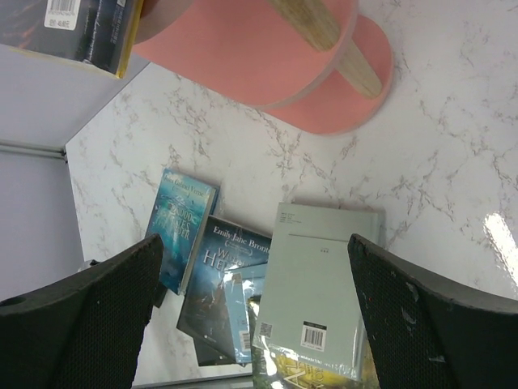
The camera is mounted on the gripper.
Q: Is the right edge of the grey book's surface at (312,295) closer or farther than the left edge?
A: Closer.
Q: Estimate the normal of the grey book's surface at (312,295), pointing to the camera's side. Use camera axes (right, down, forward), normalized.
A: (-0.43, -0.26, -0.87)
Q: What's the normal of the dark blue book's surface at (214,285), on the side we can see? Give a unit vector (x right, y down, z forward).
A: (-0.42, -0.10, -0.90)
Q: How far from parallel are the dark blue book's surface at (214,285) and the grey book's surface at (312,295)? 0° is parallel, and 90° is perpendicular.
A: 9 degrees.
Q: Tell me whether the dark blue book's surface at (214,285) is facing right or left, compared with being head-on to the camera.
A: Left.
